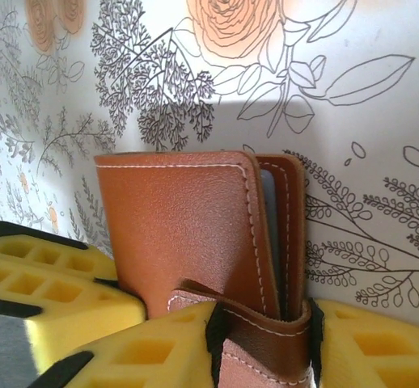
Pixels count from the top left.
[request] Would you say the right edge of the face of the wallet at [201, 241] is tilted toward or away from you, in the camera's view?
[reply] Toward.
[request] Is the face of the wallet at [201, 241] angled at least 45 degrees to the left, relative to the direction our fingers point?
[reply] No.
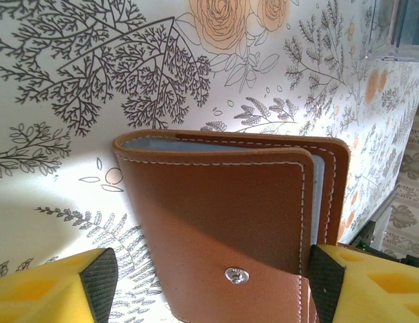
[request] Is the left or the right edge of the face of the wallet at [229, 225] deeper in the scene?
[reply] The left edge.
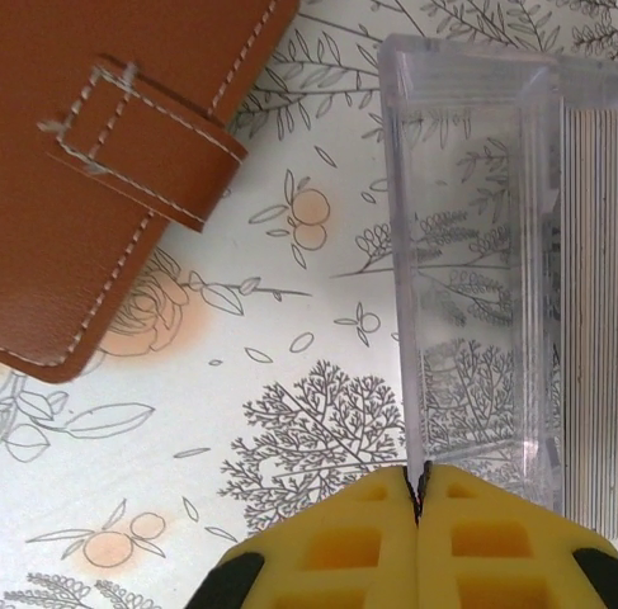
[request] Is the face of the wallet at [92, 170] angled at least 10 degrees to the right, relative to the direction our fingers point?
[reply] Yes.
